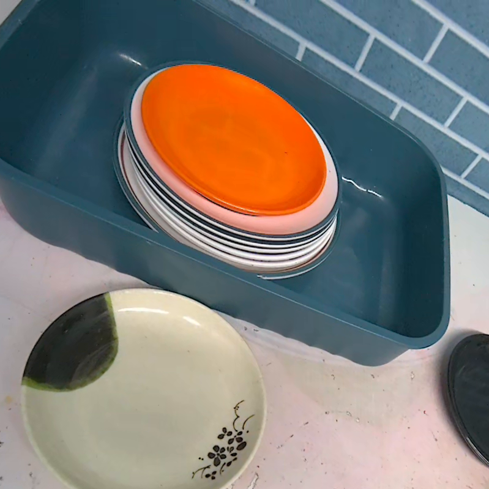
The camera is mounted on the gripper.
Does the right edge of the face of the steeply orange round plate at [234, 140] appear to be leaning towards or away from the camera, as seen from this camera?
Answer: away
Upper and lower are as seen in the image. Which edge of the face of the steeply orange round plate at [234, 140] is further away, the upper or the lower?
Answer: upper
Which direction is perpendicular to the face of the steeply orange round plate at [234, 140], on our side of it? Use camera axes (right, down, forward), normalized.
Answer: [0.27, -0.62, -0.73]
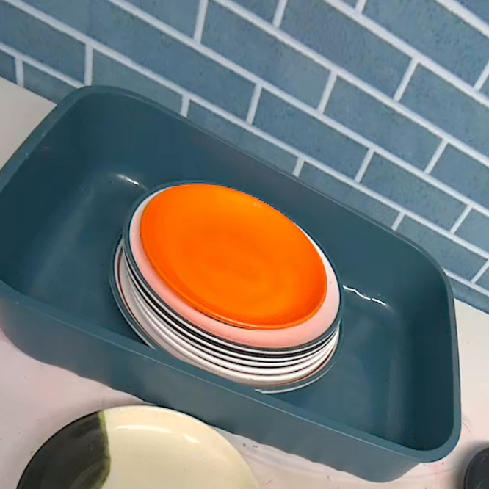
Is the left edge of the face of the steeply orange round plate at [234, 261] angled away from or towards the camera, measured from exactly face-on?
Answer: towards
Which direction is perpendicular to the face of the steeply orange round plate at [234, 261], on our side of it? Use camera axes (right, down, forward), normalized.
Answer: [0.28, -0.74, -0.61]
